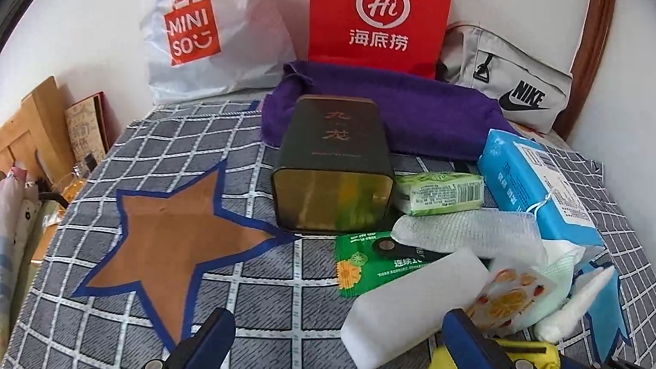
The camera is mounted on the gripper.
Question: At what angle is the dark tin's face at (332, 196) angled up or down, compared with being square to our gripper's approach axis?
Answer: Down by 37 deg

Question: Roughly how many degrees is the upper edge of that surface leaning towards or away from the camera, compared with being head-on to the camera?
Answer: Towards the camera by 43 deg

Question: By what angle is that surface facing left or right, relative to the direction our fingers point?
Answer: Left by 1 deg

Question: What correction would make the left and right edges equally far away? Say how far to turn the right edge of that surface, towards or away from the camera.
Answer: Turn it away from the camera by 3 deg

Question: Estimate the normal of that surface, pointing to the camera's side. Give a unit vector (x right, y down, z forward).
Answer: [-0.05, 0.65, -0.76]

